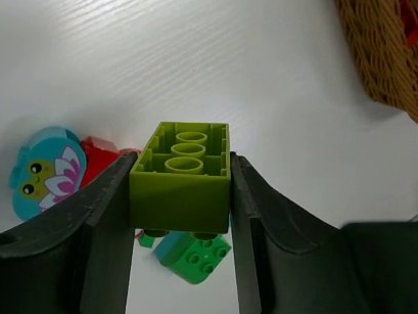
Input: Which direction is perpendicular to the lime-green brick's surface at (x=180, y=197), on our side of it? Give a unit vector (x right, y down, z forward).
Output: x=-0.04, y=0.30, z=-0.95
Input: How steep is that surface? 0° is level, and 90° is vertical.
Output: 25 deg
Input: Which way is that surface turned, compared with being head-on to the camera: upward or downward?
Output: down
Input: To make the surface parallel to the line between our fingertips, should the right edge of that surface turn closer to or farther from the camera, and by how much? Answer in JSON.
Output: {"turn": "farther", "degrees": 4}
